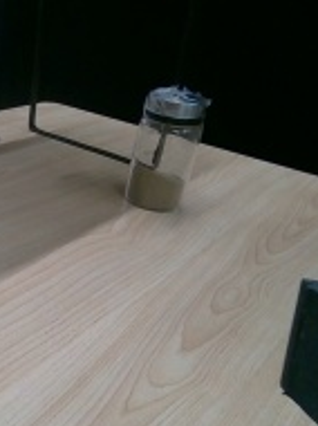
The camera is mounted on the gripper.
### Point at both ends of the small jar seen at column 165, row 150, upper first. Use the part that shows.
column 181, row 87 and column 150, row 209

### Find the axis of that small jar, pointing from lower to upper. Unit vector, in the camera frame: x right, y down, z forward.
[0.22, -0.90, -0.37]

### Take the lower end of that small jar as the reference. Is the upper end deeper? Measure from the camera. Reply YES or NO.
NO

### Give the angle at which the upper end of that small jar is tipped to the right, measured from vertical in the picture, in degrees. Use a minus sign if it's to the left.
14

